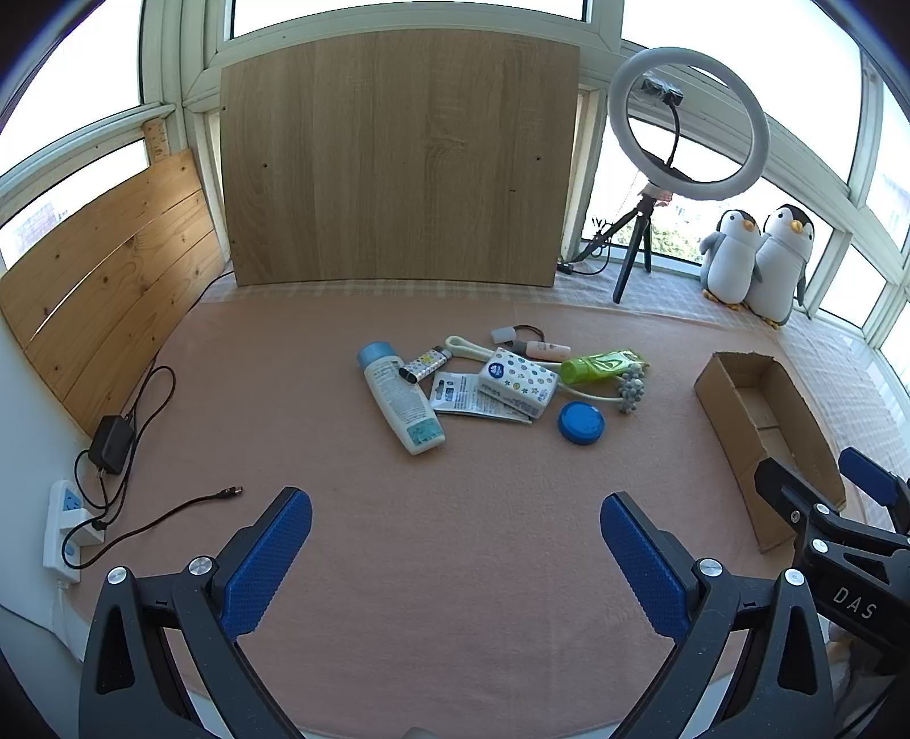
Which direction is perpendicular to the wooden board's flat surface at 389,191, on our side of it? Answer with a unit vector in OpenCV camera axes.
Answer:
[0.01, 0.56, -0.83]
